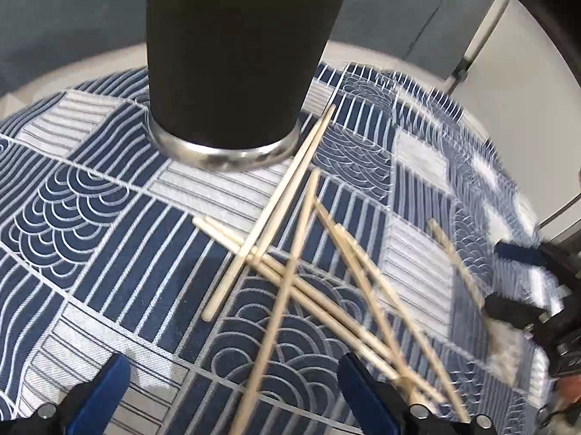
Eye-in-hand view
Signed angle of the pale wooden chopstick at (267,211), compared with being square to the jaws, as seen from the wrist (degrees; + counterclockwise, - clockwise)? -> -33
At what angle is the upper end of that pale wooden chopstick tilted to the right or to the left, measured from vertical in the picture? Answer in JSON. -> {"direction": "right", "degrees": 30}
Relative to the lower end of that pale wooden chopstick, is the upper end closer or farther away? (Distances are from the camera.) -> Farther away
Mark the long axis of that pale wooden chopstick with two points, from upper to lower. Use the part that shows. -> (330,104) and (204,320)
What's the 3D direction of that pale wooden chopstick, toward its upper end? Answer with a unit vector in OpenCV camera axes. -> x=0.36, y=-0.70, z=0.61
